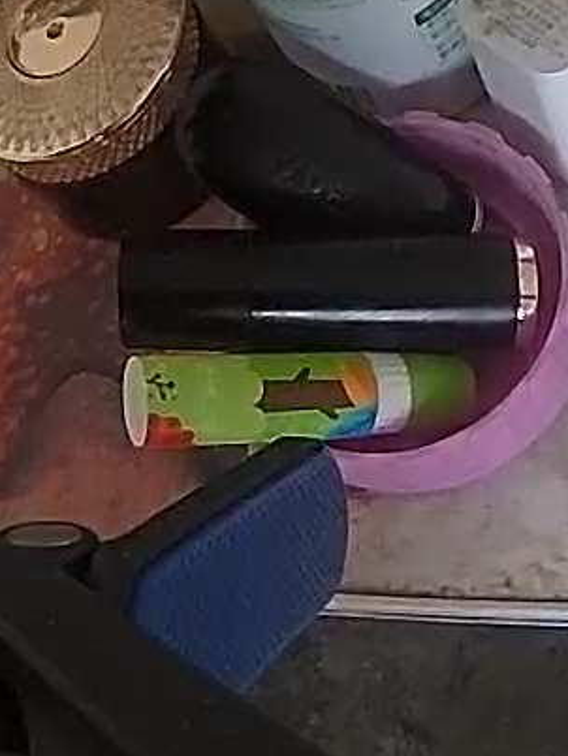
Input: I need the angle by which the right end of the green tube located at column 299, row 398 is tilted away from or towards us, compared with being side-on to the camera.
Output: 22 deg away
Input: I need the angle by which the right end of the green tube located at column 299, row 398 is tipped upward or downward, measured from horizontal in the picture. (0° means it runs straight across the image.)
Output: 2 deg up
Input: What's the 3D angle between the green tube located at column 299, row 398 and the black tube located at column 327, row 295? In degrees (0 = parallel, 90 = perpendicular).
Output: 19 deg
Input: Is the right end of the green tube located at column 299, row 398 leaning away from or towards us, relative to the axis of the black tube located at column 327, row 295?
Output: away
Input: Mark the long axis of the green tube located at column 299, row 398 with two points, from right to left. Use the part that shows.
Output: column 475, row 389 and column 123, row 404
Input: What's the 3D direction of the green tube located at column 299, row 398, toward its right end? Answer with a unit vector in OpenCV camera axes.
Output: (0.93, -0.04, 0.36)
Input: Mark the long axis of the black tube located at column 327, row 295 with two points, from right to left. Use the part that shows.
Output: column 536, row 294 and column 119, row 293
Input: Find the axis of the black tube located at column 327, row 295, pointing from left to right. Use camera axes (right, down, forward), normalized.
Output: (1.00, -0.02, 0.04)
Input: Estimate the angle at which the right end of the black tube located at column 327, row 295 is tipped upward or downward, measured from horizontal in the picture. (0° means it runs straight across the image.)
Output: 0 deg
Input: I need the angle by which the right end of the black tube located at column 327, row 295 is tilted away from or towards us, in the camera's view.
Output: 4 deg away
